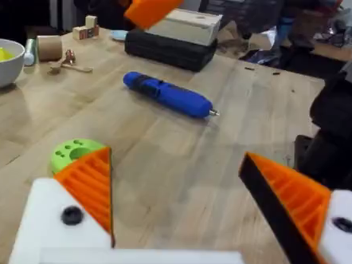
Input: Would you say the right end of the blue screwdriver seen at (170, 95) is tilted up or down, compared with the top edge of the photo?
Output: down
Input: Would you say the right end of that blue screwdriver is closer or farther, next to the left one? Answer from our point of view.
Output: closer
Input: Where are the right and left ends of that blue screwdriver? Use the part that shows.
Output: (219, 114) and (124, 76)
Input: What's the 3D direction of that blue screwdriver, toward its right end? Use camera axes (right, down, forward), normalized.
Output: [0.83, 0.40, -0.39]
